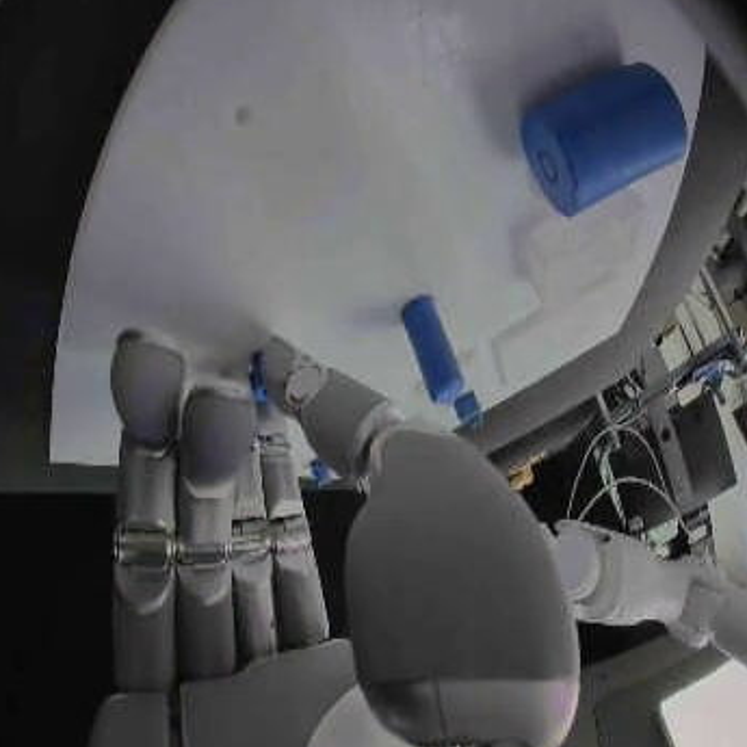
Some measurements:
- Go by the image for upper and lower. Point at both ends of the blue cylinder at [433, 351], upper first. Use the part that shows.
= [412, 300] and [452, 403]
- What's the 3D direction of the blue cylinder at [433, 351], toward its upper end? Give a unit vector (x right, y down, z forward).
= [-0.31, -0.83, 0.47]
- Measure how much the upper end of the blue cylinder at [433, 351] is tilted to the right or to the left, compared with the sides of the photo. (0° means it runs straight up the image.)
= 21 degrees left
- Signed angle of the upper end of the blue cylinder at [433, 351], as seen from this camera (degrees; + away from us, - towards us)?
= 27
